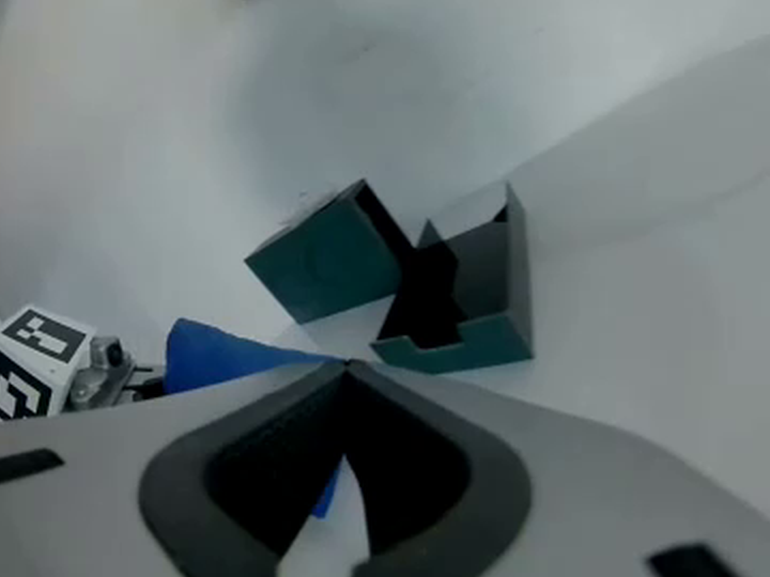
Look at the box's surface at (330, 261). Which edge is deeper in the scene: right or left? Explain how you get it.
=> Normal (right, down, forward): x=-0.26, y=0.61, z=-0.75
Result: the left edge
